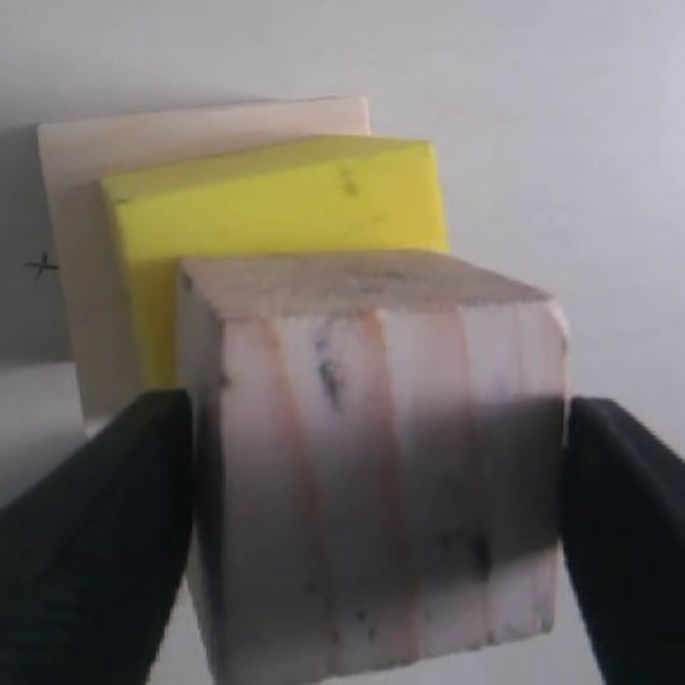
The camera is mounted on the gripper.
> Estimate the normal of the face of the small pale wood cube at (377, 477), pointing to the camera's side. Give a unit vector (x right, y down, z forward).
(0.26, 0.20, -0.94)
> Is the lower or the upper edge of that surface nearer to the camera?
the upper edge
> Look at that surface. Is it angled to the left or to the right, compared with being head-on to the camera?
to the right
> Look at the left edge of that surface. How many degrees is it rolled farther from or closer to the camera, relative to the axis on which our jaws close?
18° closer to the camera
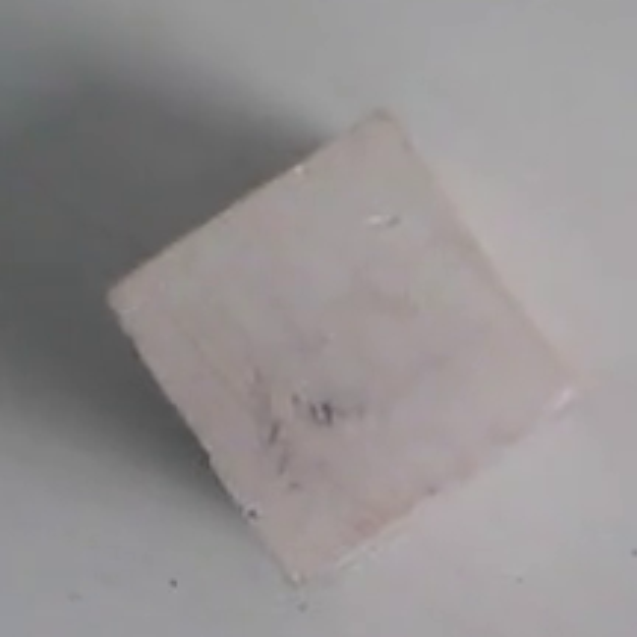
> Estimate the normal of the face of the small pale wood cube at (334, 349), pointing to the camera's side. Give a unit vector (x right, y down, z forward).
(-0.18, -0.12, -0.98)
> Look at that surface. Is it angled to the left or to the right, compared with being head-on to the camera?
to the left
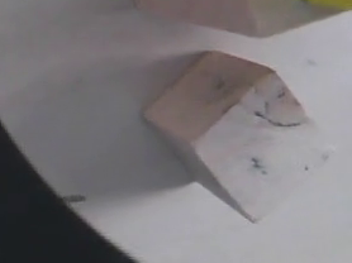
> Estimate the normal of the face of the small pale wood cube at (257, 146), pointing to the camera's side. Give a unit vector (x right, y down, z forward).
(0.44, 0.26, -0.86)
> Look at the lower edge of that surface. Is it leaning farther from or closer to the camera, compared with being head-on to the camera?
farther from the camera
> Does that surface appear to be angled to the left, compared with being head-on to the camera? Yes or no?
no
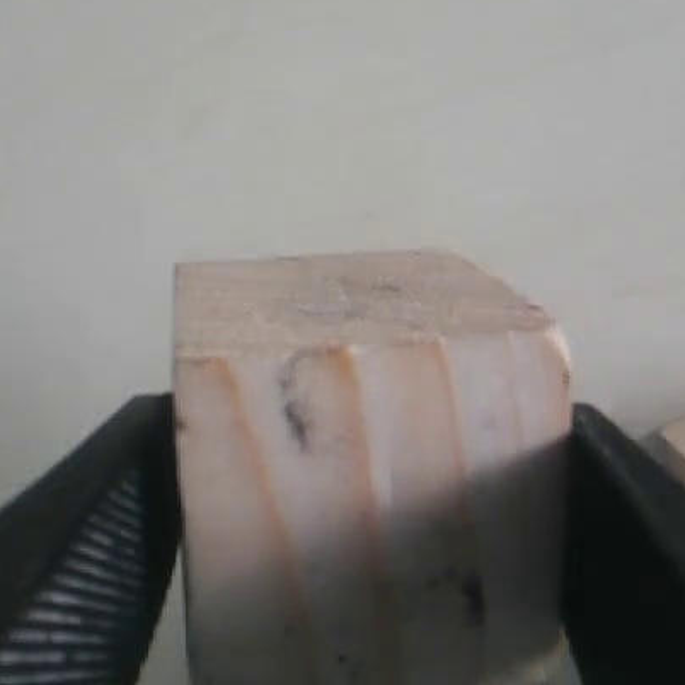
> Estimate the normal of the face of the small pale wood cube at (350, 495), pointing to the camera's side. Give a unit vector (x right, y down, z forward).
(0.16, 0.26, -0.95)
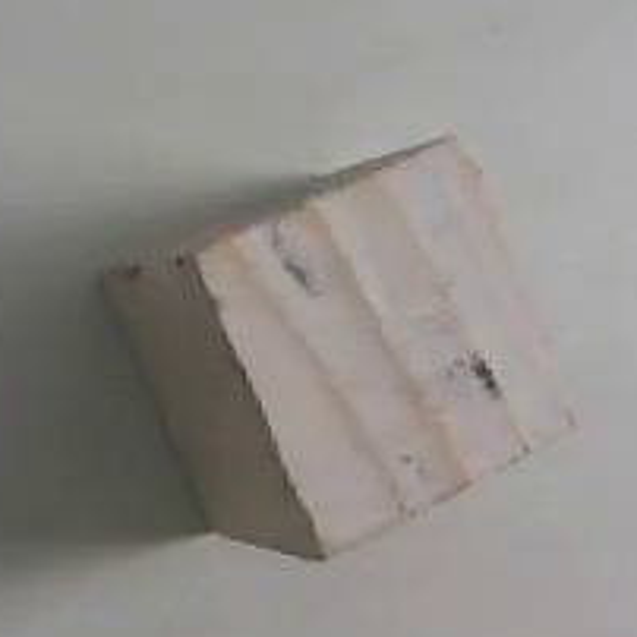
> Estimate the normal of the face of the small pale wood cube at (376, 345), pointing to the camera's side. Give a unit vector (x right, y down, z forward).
(0.41, -0.08, -0.91)
